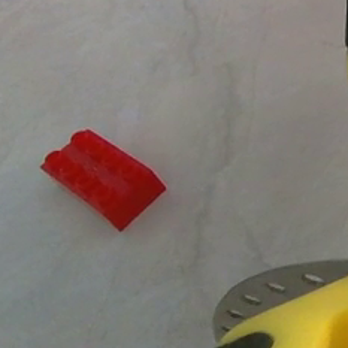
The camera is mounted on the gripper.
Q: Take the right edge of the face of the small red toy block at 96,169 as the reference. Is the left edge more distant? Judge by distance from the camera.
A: Yes.
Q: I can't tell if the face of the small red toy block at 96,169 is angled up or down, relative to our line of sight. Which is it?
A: Up.
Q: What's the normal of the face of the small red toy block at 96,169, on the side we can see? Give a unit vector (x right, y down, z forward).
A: (-0.37, -0.50, -0.78)
